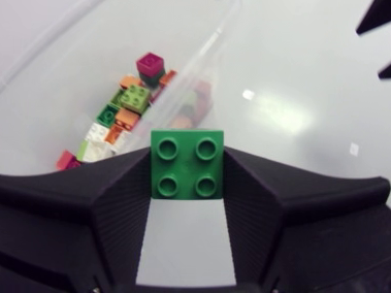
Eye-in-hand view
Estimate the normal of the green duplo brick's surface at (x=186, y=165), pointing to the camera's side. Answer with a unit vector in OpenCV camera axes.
(0.03, 0.02, -1.00)

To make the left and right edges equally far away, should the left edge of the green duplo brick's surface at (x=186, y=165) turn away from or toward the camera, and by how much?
0 degrees

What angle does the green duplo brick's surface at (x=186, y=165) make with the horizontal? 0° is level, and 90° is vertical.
23 degrees

